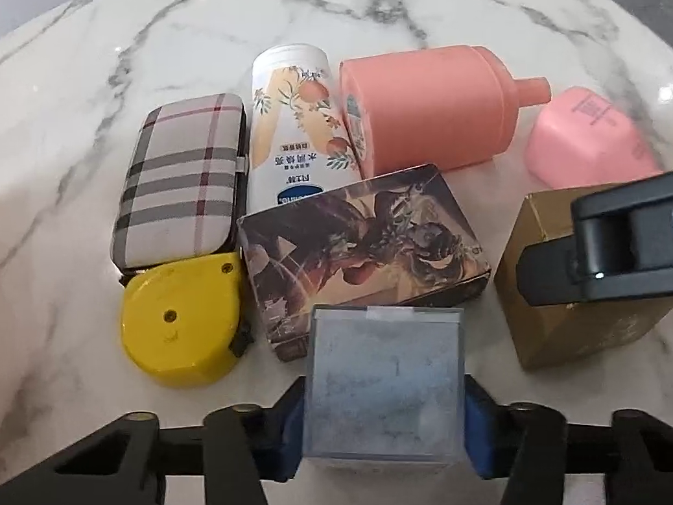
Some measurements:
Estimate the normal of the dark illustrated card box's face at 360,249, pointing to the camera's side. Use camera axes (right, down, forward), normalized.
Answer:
[-0.06, -0.50, -0.86]
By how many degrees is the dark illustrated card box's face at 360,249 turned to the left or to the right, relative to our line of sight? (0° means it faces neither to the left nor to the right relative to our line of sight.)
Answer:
1° to the left
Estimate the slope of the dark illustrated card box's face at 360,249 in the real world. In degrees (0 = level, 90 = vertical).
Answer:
2°
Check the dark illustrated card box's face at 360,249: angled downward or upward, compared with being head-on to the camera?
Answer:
Upward
